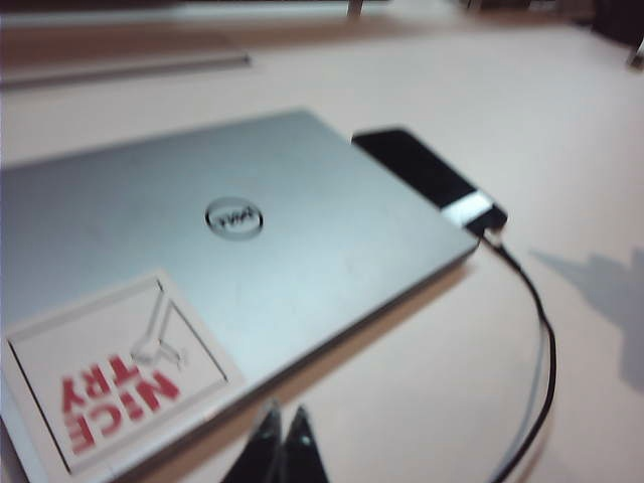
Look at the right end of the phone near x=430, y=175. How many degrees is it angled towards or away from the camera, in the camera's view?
towards by 25 degrees
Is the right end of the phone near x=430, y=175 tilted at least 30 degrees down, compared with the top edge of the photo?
yes
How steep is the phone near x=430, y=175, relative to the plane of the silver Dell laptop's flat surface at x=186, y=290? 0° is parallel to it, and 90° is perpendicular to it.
1 degree
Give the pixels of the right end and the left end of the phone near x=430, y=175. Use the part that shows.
x=499, y=230 and x=363, y=122
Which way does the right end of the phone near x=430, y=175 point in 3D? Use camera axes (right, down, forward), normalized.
[0.61, 0.64, -0.48]
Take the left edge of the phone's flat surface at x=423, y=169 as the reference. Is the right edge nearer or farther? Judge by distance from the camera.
farther
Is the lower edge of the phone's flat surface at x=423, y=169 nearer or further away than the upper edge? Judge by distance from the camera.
nearer
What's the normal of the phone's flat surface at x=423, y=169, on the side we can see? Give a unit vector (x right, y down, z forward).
[0.21, -0.72, -0.66]
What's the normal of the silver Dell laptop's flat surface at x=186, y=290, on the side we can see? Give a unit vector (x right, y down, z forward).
[0.22, -0.72, -0.66]
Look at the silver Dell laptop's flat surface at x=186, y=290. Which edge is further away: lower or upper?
upper
